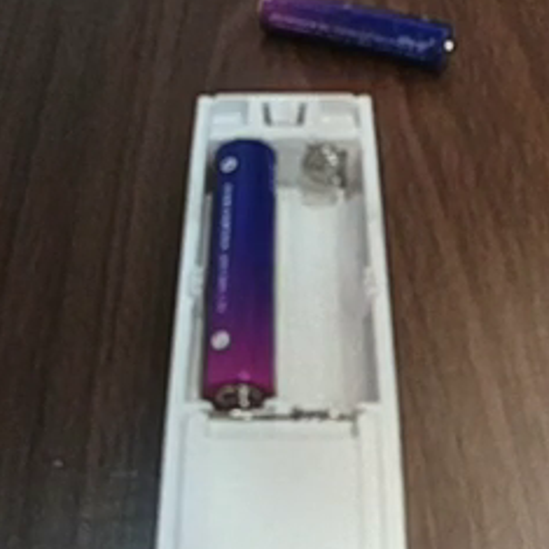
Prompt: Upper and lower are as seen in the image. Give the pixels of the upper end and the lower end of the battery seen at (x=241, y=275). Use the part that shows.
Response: (x=246, y=140) and (x=237, y=410)

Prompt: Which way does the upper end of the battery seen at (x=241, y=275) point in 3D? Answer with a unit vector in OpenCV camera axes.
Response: [0.00, -0.81, 0.58]

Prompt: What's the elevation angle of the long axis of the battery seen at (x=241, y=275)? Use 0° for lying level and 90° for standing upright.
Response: 3°

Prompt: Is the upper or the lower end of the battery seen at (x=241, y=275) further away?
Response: upper

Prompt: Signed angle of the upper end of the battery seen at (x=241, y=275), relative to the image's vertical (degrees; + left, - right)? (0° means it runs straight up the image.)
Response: -2

